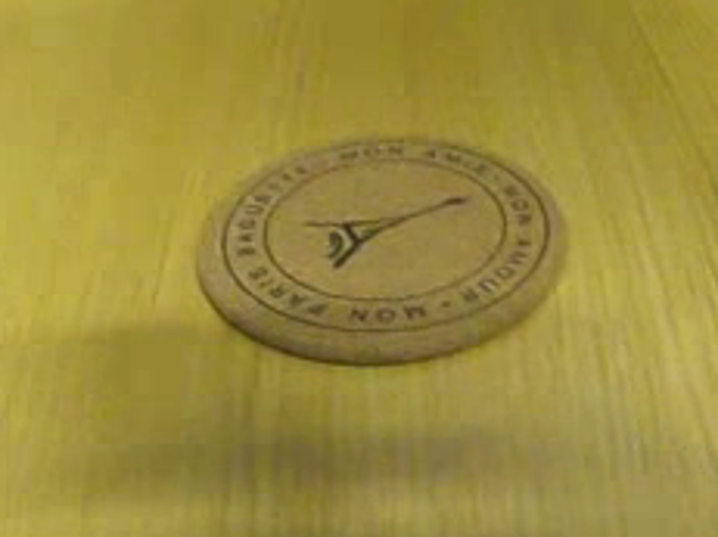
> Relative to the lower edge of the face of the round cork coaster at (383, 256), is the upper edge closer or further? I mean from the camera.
Further
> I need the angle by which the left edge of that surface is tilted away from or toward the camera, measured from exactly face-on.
3 deg away
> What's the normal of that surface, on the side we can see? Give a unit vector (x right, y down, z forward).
(-0.05, -0.76, -0.65)
